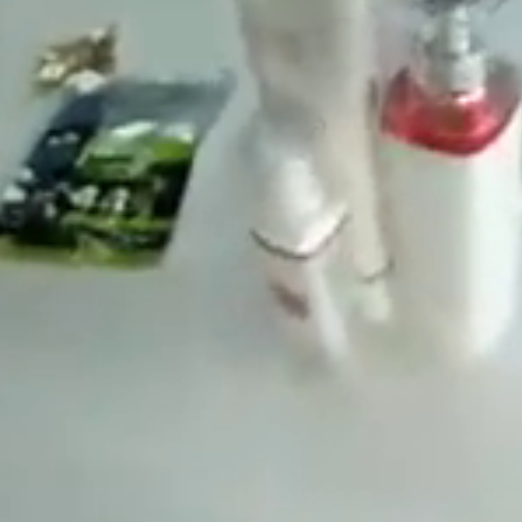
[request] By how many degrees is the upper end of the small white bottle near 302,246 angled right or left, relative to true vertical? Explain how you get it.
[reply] Ends: upper 277,124; lower 327,369
Axis, lower to upper (right, down, forward): [-0.18, -0.73, -0.66]
Up: [-0.21, -0.63, -0.75]
Result: 3 degrees right
